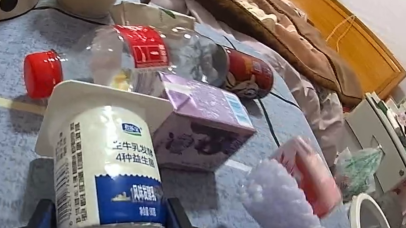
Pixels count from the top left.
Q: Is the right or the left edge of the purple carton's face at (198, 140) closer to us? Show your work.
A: Normal (right, down, forward): [0.32, 0.71, -0.62]
Result: Left
